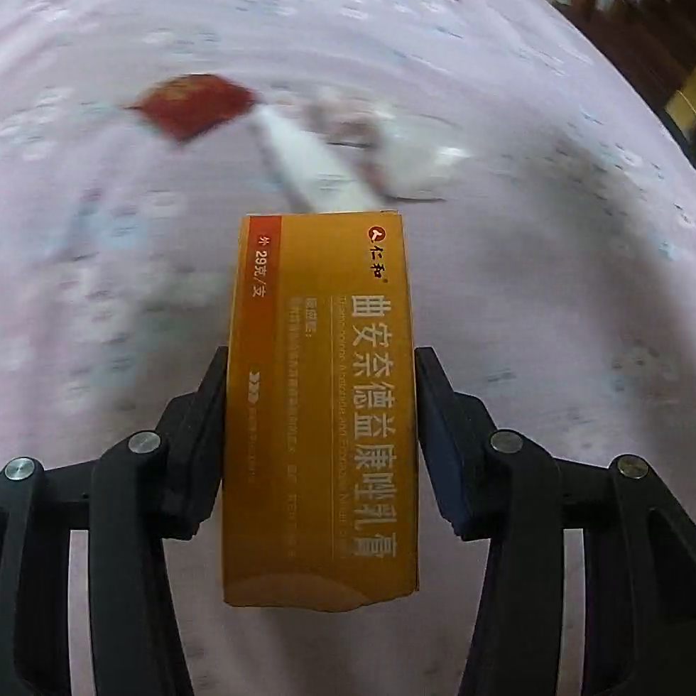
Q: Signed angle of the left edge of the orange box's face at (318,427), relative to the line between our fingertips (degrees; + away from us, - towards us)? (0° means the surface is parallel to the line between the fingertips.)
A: 2
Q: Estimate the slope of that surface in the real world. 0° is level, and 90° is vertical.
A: 9 degrees
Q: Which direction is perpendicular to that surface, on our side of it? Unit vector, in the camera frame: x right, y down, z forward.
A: (0.02, -0.29, -0.96)
